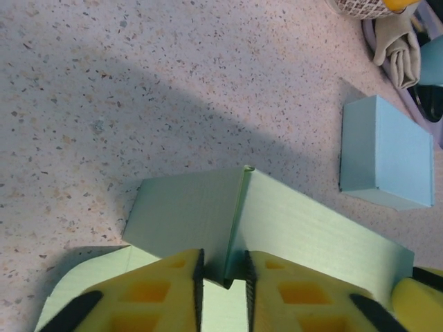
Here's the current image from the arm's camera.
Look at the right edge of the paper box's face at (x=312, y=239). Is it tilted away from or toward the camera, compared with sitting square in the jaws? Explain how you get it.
Normal (right, down, forward): x=0.58, y=-0.01, z=-0.81
Line between the fingertips: x=1.00, y=0.00, z=-0.02
Result: away
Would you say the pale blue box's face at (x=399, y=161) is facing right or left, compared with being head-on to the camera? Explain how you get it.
Normal (right, down, forward): x=0.57, y=-0.07, z=-0.82
Result: right
